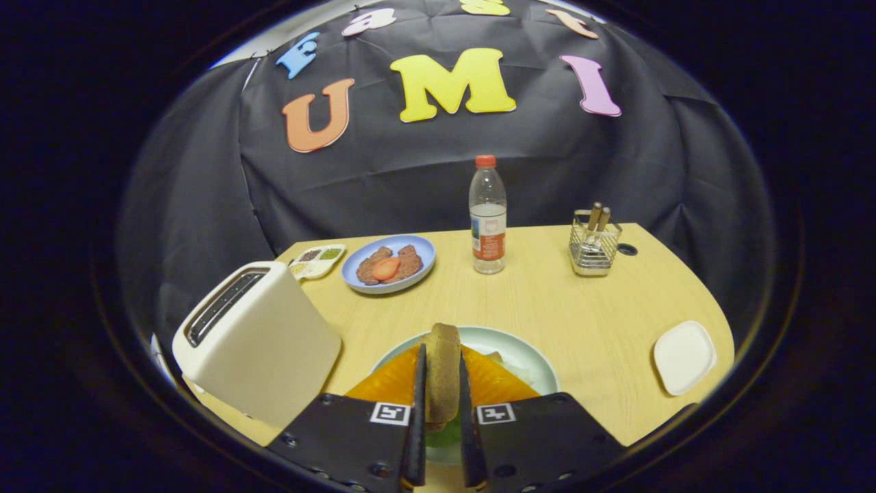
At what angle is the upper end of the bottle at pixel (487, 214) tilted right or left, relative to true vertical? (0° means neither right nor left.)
right by 3 deg
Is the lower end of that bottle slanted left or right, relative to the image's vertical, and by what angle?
right by 2 deg
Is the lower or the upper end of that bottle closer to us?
upper
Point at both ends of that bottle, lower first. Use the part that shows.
(488, 273) and (484, 155)
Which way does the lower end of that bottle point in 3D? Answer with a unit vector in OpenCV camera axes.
[0.09, 0.92, 0.38]
